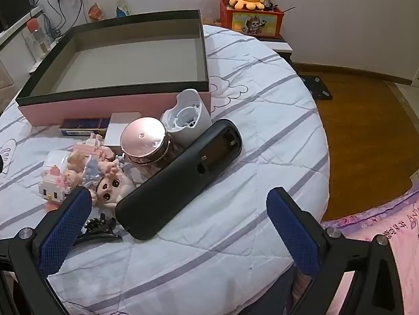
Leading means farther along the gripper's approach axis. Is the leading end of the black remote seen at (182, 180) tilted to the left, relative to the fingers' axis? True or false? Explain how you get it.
Ends: right (237, 127); left (125, 230)
Axis, left to right (right, down, forward): [0.67, -0.65, 0.37]
Fingers: [-0.14, -0.38, 0.91]
Result: false
